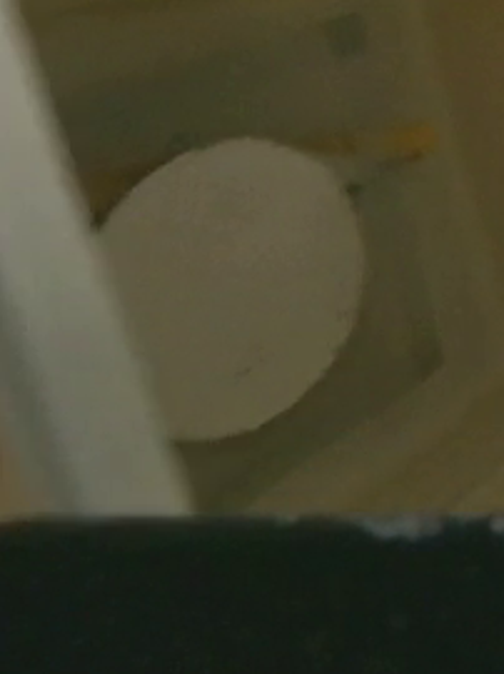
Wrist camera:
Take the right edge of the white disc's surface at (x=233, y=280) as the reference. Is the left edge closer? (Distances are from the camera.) Yes
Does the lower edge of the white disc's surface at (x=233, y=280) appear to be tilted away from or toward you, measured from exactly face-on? Away
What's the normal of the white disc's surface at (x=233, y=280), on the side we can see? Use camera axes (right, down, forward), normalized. x=0.58, y=0.19, z=-0.79
